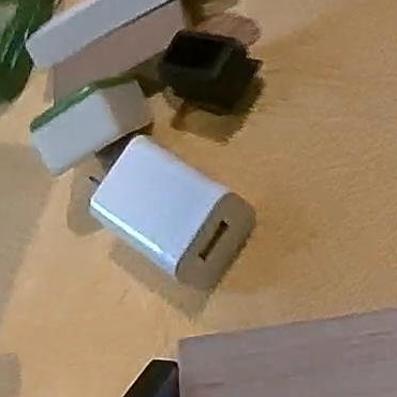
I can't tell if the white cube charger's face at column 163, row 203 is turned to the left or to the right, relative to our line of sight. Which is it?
Left.

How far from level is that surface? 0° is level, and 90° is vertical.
3°.

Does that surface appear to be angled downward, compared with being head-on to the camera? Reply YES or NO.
NO

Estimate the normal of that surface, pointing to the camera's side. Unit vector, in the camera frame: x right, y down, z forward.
[-0.51, -0.38, -0.77]

